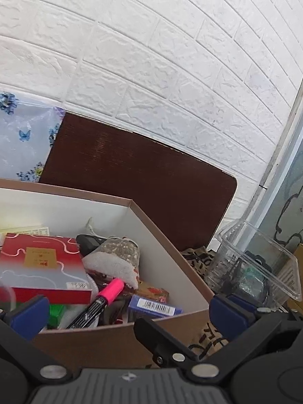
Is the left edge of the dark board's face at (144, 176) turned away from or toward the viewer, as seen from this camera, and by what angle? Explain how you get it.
Normal (right, down, forward): (0.52, 0.41, -0.75)
Result: 32° toward the viewer
